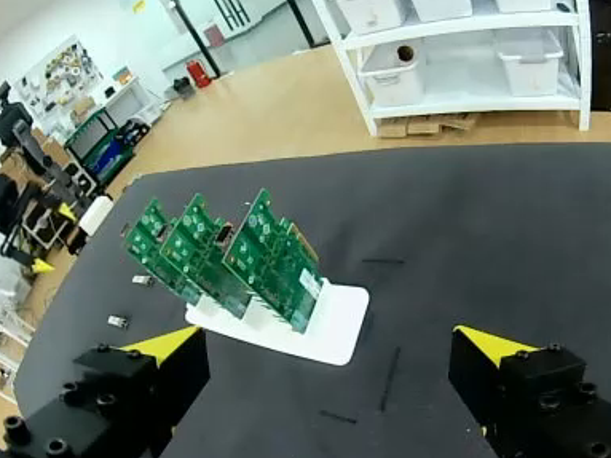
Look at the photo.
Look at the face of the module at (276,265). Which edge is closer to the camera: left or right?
left
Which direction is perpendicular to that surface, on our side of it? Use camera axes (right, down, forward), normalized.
[0.82, 0.02, -0.57]
